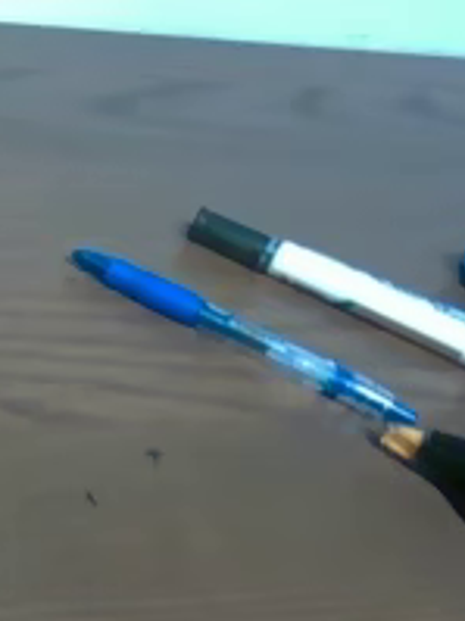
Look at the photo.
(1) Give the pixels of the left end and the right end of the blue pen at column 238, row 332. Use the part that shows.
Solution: column 73, row 253 and column 418, row 420
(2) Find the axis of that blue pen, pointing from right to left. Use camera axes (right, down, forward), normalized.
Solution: [-0.88, -0.48, -0.02]
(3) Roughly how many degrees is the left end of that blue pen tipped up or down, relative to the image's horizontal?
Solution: 26 degrees up
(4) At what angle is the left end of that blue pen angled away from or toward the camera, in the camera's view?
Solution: 2 degrees toward
